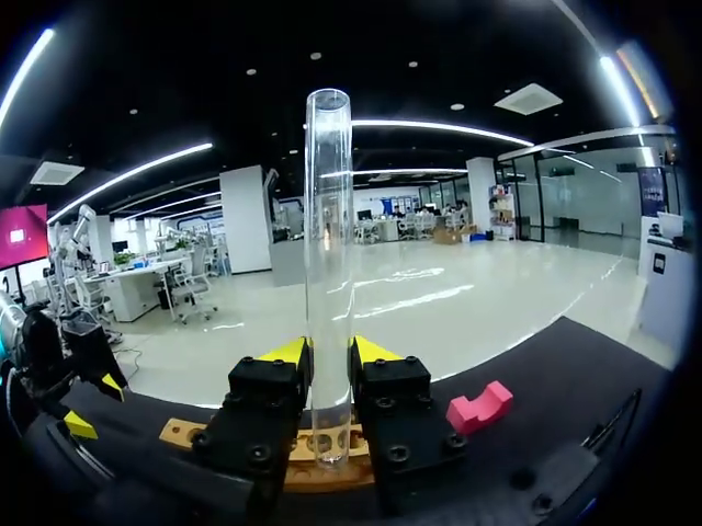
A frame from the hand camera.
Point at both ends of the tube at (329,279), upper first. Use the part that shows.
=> (331,89) and (331,467)
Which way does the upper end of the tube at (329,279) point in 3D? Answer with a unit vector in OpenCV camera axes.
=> x=0.01, y=-1.00, z=-0.09
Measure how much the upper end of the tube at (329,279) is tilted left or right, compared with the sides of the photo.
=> 0°
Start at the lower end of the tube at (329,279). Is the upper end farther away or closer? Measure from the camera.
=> Closer
